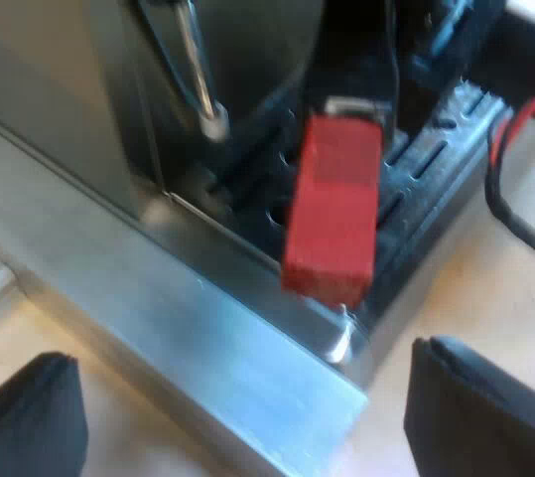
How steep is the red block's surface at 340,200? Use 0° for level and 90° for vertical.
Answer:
4°
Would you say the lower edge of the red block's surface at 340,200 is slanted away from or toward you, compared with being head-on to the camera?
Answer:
toward
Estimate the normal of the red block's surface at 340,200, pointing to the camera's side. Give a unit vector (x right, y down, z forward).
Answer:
[0.02, -0.48, -0.88]
